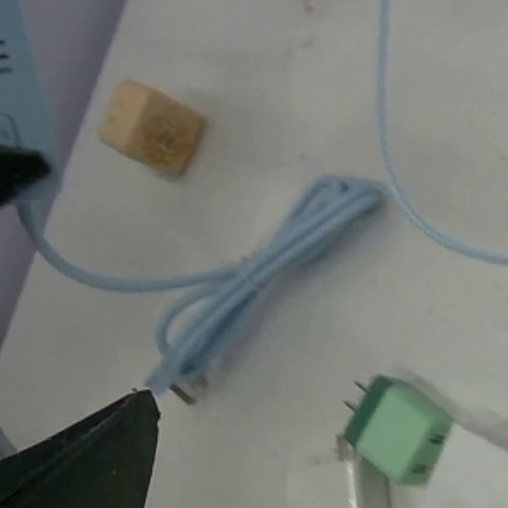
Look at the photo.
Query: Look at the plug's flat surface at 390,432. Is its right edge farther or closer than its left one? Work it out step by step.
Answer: Normal (right, down, forward): x=-0.69, y=-0.27, z=-0.67
Result: Closer.
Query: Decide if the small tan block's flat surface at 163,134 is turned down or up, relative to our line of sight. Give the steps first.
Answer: Normal (right, down, forward): x=0.52, y=0.33, z=-0.79
Result: Down.
